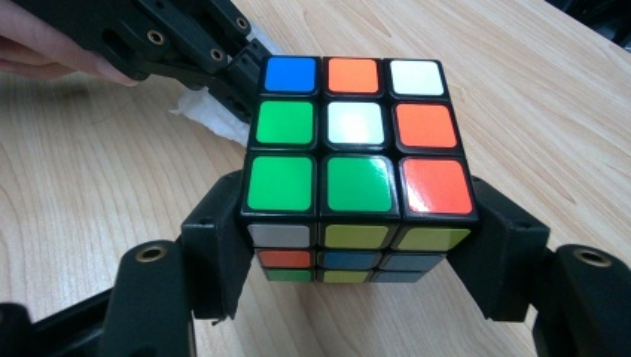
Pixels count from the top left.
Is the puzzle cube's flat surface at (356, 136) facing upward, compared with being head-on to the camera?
yes

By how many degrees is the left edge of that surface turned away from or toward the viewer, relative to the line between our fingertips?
0°

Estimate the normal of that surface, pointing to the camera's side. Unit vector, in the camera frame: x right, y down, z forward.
(0.01, -0.49, -0.87)

